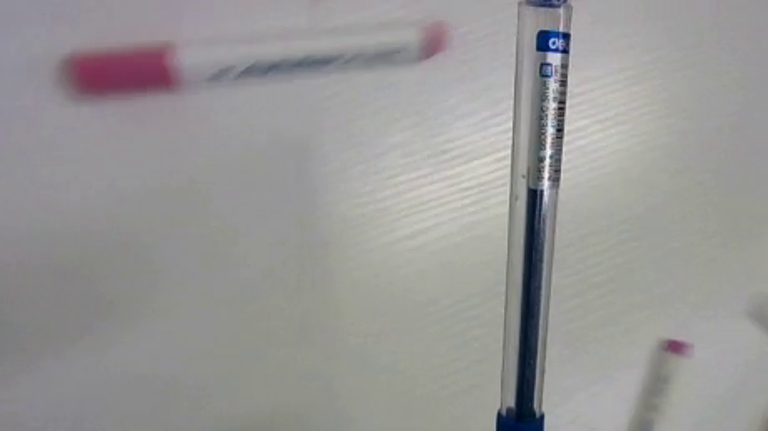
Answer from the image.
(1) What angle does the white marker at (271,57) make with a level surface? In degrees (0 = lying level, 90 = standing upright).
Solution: 0 degrees.
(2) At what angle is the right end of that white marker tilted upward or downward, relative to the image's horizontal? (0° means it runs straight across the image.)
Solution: 6 degrees up.
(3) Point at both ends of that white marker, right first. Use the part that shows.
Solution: (448,37) and (68,78)
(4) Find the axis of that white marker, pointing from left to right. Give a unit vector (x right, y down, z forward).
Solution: (0.96, -0.21, 0.17)
